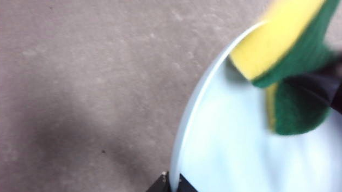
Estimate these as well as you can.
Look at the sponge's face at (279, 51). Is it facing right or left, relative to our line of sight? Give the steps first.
Normal (right, down, forward): [0.29, 0.31, -0.91]
Result: right
